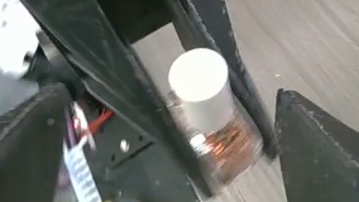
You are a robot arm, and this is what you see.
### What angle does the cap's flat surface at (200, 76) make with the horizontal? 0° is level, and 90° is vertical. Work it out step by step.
Normal (right, down, forward): [-0.08, -0.44, -0.89]
Up: [-0.42, -0.32, -0.85]
Result: 21 degrees

